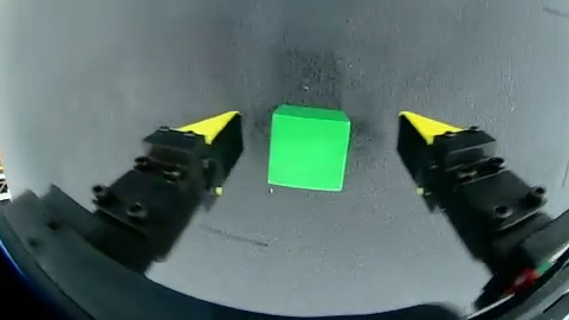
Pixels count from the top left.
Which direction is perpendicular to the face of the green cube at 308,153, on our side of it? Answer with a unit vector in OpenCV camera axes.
(-0.09, 0.30, -0.95)
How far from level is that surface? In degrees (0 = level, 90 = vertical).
4°
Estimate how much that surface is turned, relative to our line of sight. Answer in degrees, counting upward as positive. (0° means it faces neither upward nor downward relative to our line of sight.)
-16
